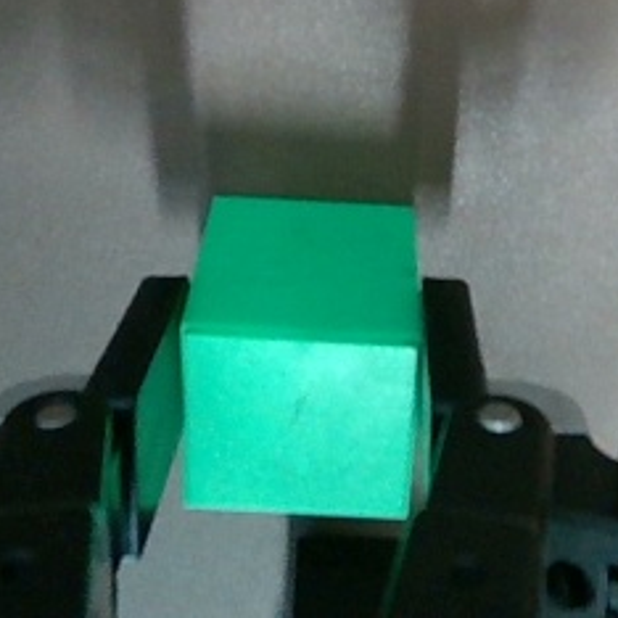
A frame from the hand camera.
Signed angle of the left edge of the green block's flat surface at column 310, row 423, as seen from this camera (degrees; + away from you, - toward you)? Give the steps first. Normal (right, down, forward): x=-0.08, y=0.55, z=-0.83
Result: 5
